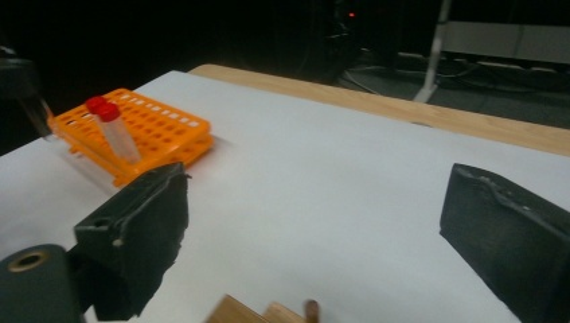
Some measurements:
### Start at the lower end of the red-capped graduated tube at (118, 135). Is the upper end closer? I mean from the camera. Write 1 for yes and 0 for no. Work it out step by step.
Ends: upper (102, 104); lower (133, 164)
Axis, lower to upper (right, down, forward): [0.03, -0.68, -0.73]
Result: 1

